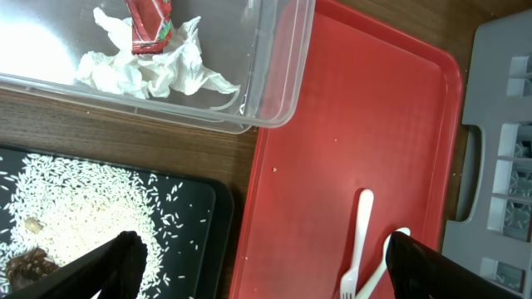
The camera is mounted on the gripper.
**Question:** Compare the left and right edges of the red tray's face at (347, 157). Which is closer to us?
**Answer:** The left edge

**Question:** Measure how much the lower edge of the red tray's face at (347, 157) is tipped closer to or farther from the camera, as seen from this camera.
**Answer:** 4 degrees farther from the camera

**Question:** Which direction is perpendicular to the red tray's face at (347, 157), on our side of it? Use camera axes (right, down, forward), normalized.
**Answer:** (0.35, 0.03, -0.94)

